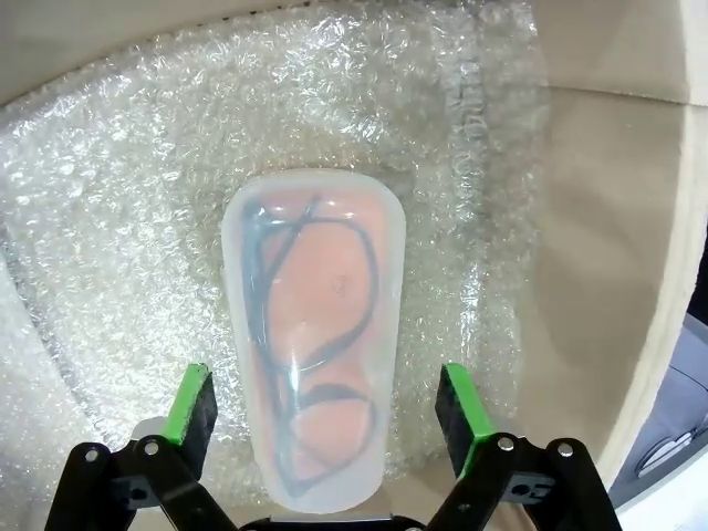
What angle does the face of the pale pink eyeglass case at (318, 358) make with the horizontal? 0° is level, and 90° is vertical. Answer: 3 degrees
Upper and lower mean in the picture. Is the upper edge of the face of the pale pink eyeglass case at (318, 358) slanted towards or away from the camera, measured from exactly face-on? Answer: towards
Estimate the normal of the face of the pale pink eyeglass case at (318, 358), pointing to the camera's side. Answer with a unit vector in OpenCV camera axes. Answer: (0.17, 0.38, -0.91)
